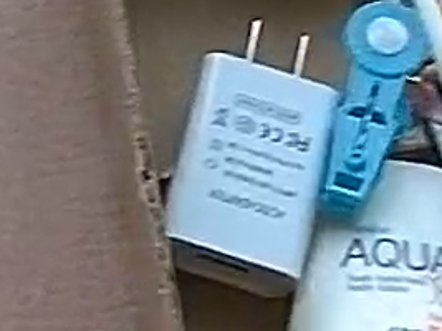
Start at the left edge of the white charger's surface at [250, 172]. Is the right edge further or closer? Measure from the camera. Further
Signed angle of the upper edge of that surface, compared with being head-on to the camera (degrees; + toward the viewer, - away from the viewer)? -19
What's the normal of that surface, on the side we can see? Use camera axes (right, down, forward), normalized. [0.18, -0.33, -0.93]
